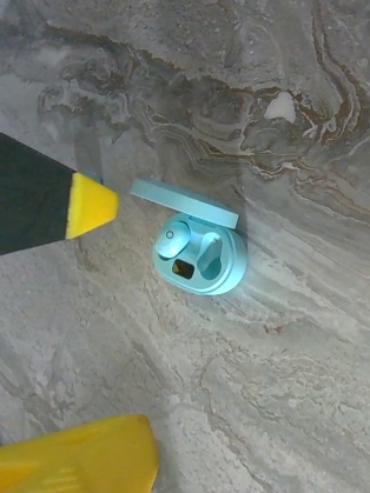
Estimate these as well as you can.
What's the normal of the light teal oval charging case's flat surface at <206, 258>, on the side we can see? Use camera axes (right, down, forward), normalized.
[-0.62, -0.14, -0.77]
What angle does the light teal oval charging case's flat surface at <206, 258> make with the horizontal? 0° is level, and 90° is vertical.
6°
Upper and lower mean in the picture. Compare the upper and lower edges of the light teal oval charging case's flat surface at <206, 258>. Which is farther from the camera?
the upper edge
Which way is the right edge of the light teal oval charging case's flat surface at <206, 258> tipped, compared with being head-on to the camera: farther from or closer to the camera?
closer to the camera
